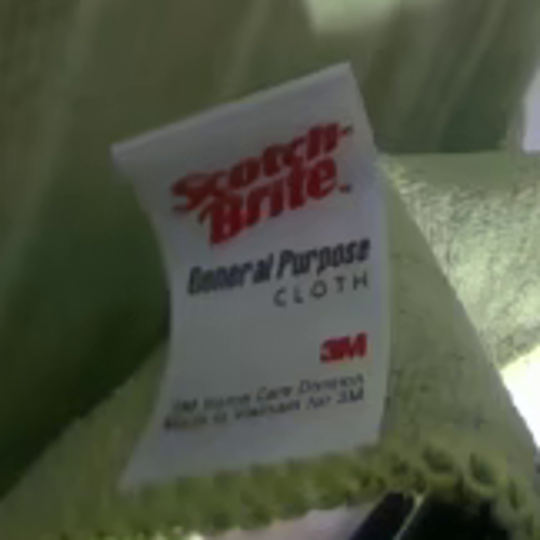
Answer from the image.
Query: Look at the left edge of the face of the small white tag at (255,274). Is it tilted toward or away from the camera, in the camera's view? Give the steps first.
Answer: Normal (right, down, forward): x=-0.39, y=-0.55, z=-0.74
Result: away from the camera
